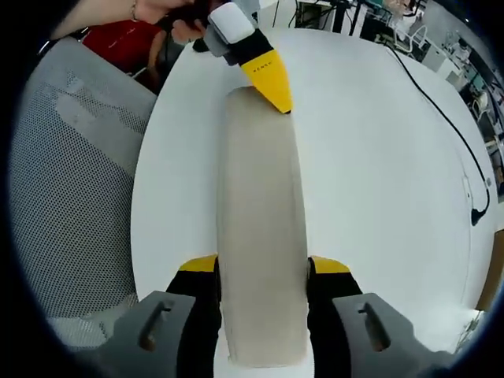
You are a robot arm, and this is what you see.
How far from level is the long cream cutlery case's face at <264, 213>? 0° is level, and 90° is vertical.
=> 6 degrees
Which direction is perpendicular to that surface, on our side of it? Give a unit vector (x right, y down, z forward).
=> [-0.02, -0.27, -0.96]
